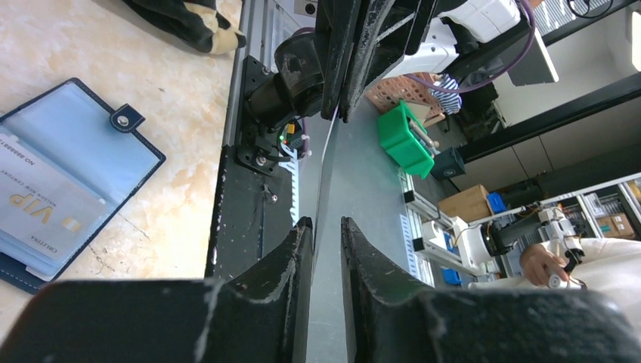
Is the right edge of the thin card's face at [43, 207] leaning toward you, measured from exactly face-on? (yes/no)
no
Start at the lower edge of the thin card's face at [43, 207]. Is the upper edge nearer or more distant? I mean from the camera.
more distant
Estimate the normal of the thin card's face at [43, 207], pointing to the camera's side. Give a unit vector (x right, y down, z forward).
[0.78, -0.35, -0.52]
